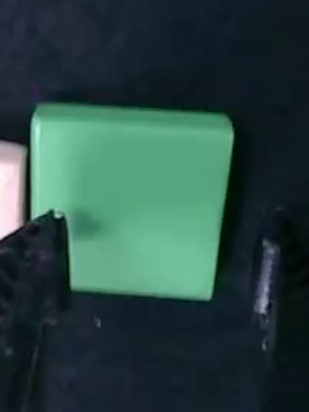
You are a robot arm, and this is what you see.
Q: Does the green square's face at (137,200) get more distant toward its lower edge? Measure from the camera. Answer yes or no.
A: yes
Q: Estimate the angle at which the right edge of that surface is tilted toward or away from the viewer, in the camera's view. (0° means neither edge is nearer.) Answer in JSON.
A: {"direction": "toward", "degrees": 2}
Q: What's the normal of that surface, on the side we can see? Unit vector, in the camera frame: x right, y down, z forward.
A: (0.00, 0.50, -0.87)
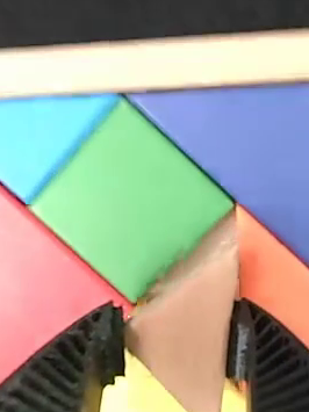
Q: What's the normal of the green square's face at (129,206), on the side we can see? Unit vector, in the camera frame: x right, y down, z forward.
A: (-0.16, 0.16, -0.97)
